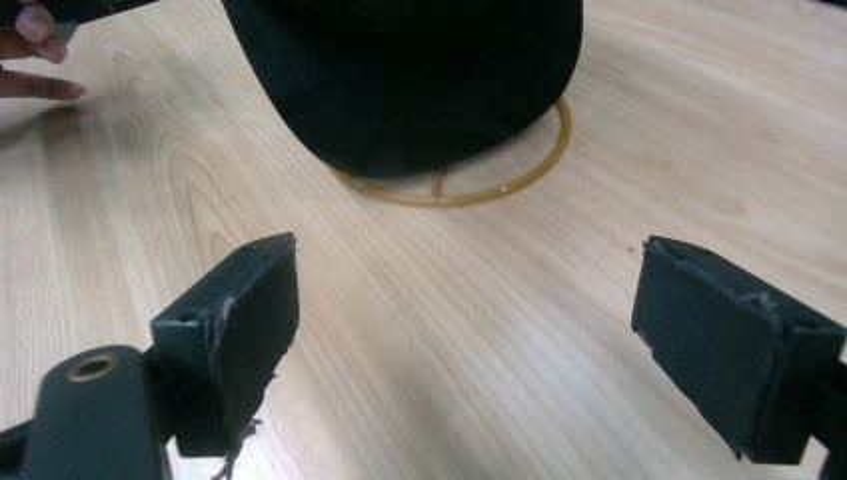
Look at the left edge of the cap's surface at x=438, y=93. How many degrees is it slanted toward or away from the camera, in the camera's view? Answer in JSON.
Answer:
{"direction": "toward", "degrees": 23}
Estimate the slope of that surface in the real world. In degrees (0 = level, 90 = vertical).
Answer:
62°
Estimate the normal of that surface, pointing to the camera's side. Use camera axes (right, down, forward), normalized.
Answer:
x=0.36, y=0.30, z=-0.88
